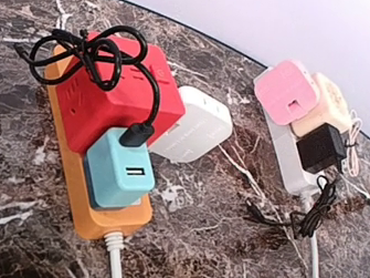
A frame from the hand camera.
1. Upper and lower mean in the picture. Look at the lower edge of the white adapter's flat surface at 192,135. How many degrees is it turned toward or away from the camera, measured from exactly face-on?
away by 53°
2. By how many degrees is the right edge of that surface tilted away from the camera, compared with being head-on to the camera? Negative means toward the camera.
7
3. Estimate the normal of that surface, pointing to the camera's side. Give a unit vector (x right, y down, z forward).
(0.06, 0.80, -0.60)
